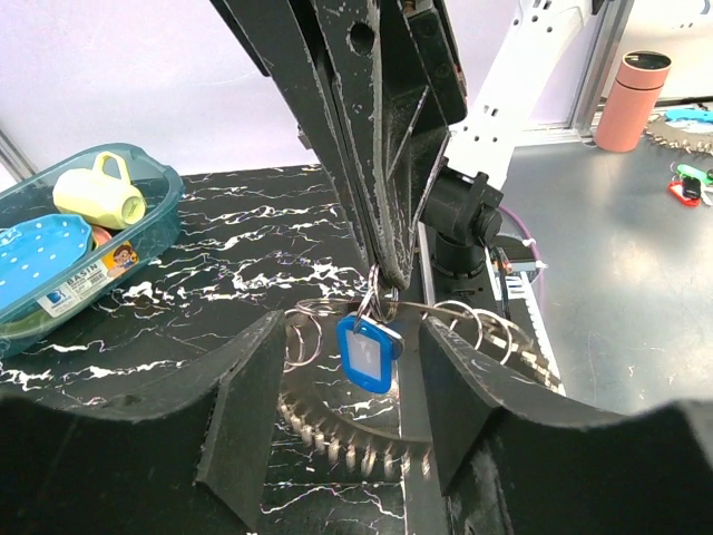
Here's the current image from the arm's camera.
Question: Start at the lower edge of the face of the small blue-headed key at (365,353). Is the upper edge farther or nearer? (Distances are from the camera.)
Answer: Nearer.

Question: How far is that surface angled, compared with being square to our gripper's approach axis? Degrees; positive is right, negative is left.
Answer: -32

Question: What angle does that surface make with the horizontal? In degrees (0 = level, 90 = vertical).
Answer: 77 degrees.

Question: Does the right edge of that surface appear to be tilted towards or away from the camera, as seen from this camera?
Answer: Towards the camera.

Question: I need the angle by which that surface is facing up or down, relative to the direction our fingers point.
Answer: 12 degrees up.

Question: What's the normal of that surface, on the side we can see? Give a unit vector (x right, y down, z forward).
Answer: x=-0.52, y=0.51, z=-0.68

